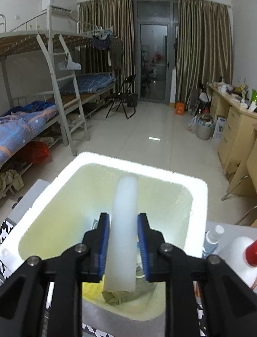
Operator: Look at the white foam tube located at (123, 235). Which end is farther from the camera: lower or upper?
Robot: Upper
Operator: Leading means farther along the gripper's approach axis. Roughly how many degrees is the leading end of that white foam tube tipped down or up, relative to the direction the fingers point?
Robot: Up by 42°
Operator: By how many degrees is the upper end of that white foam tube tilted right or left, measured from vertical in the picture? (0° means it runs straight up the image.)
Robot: Right by 3°
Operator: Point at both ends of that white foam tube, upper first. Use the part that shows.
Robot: (126, 174) and (119, 294)
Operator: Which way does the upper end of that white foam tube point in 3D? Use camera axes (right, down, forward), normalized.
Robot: x=0.04, y=-0.80, z=0.60
